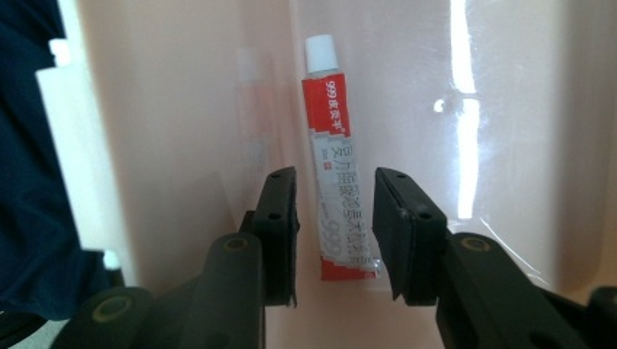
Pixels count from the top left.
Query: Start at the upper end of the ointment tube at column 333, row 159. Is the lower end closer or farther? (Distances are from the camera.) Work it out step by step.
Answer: Ends: lower column 346, row 280; upper column 319, row 34
Axis, upper to lower (right, down, forward): x=0.13, y=0.96, z=0.26
Result: farther
